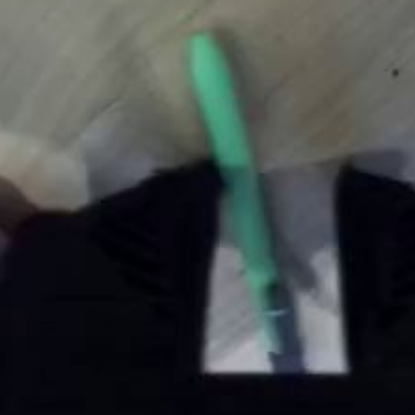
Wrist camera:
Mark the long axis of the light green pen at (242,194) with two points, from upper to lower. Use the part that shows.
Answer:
(203,33) and (283,363)
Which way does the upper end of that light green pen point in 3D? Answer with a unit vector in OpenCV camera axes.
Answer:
(-0.23, -0.81, -0.54)
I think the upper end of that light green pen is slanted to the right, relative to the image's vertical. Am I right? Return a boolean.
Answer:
false
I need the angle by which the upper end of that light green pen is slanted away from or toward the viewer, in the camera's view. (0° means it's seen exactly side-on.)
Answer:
34° toward
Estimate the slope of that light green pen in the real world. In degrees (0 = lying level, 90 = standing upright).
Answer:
1°
